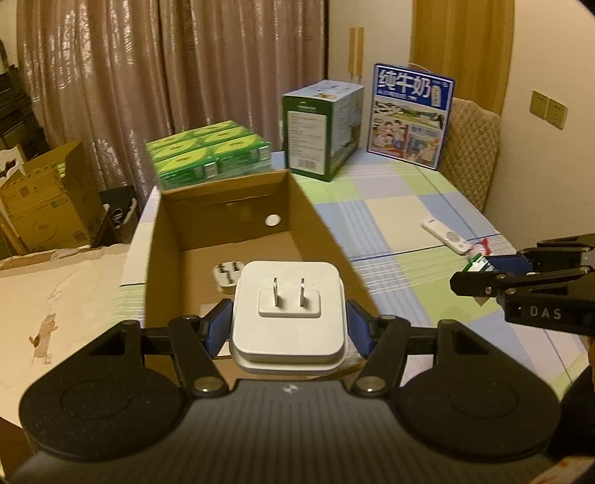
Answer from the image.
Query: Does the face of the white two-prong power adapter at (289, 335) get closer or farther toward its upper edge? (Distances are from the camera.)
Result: farther
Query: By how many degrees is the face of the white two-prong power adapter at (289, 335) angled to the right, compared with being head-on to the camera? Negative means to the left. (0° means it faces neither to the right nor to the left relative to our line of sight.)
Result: 0
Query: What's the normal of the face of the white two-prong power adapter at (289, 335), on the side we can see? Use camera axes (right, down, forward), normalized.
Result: x=0.02, y=-0.69, z=-0.73
